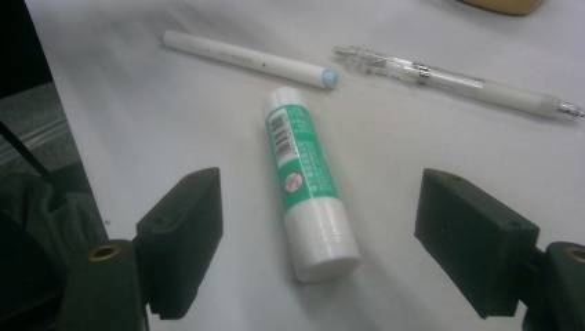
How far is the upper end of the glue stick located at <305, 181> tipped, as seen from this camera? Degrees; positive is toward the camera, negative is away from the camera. -36
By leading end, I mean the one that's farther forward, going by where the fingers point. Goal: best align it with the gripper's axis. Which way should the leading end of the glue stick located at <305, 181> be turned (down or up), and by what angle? Turn it down by 35°.
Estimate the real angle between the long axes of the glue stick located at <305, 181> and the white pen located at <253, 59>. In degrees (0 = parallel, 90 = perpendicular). 51°.
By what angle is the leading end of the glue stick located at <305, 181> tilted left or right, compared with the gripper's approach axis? Left by 14°.
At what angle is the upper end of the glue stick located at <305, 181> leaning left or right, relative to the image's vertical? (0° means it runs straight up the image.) Left by 15°.
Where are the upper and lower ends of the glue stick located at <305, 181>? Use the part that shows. <279, 88> and <331, 278>
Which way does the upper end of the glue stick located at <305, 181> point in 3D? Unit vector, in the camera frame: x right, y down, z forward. x=-0.20, y=-0.78, z=0.59
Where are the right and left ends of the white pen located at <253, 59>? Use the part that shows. <336, 80> and <162, 36>
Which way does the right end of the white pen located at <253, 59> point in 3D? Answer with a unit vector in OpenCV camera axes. x=0.89, y=0.33, z=-0.32
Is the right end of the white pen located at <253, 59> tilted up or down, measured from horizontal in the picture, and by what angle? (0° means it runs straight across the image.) Down by 14°.
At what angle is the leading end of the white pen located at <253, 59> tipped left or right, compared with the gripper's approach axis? Left by 65°.
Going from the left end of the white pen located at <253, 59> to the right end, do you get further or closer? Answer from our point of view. Closer.
